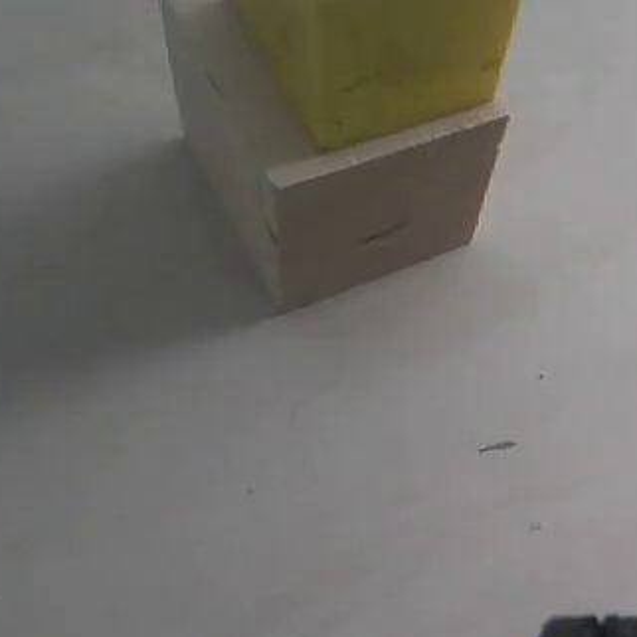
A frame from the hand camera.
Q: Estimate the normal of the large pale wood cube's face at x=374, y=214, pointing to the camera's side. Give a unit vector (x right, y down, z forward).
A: [0.43, 0.81, -0.39]
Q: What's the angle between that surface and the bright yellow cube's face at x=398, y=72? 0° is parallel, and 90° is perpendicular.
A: 2 deg
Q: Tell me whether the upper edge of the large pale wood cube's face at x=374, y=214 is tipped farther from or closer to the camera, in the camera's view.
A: closer to the camera
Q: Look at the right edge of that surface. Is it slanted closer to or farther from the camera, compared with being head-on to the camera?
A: farther from the camera
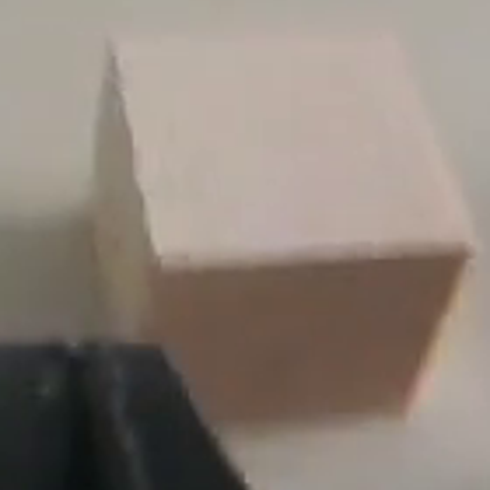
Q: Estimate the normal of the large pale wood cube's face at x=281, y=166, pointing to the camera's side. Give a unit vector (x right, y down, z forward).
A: [0.14, -0.66, -0.73]
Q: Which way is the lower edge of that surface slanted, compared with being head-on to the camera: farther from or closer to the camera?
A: closer to the camera
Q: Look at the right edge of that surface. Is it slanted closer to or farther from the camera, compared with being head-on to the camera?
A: farther from the camera
